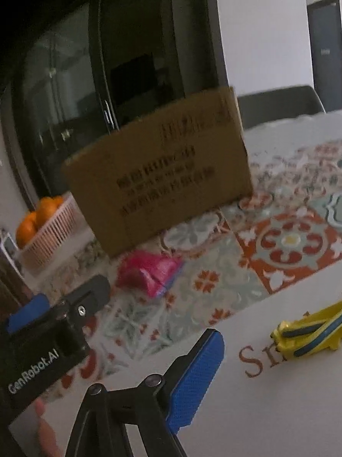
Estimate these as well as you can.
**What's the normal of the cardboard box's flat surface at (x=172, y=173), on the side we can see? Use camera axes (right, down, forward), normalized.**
[0.04, 0.52, -0.85]

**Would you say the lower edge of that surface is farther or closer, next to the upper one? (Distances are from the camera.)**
farther

